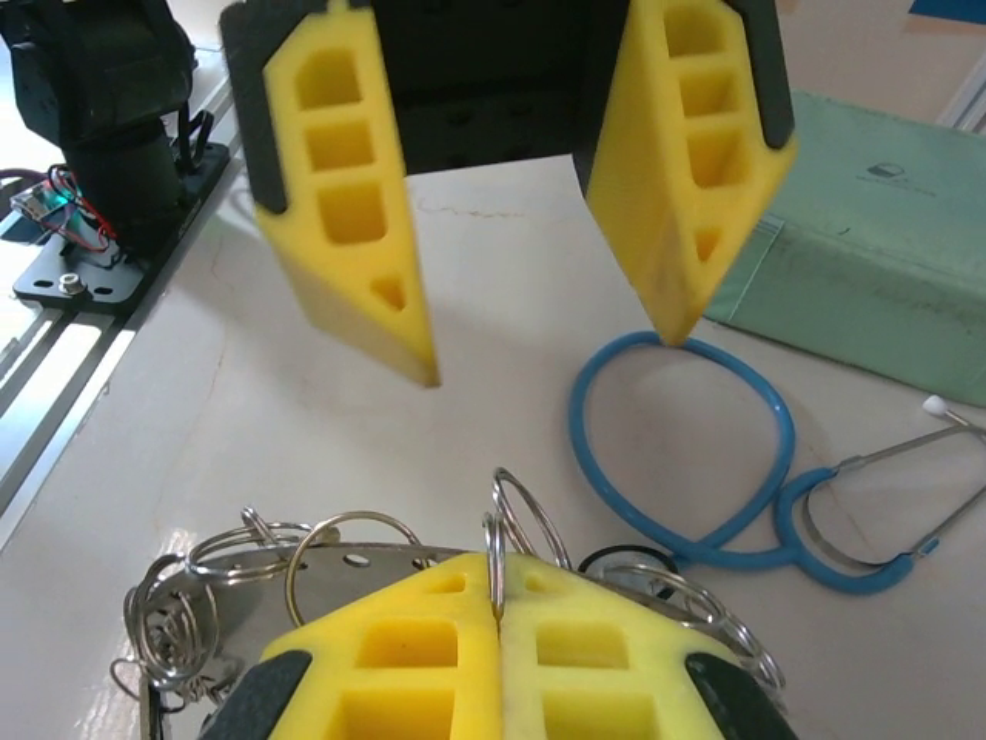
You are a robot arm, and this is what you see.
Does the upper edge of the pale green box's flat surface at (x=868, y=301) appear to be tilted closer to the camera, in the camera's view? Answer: Yep
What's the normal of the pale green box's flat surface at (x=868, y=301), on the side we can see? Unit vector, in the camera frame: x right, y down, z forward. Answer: (-0.33, 0.62, -0.71)
